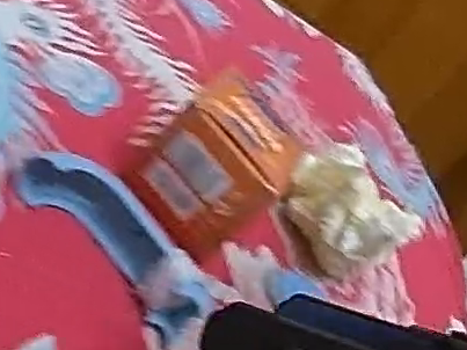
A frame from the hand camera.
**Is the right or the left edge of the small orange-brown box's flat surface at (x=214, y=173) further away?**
left

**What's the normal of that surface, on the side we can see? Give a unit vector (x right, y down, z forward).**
[-0.32, 0.34, -0.88]

